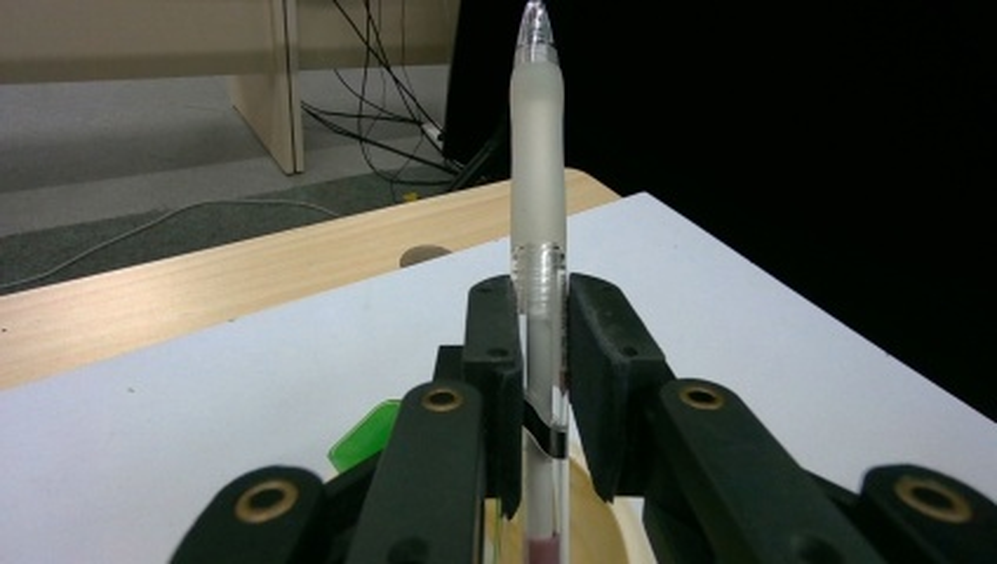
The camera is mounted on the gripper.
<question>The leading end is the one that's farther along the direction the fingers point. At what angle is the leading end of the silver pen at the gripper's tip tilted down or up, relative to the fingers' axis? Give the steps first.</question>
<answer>Ends: upper x=534, y=0; lower x=548, y=563
Axis, lower to upper (right, down, forward): [-0.02, -0.99, 0.11]
Fingers: [0.00, -0.32, 0.95]
Result: up by 65°</answer>
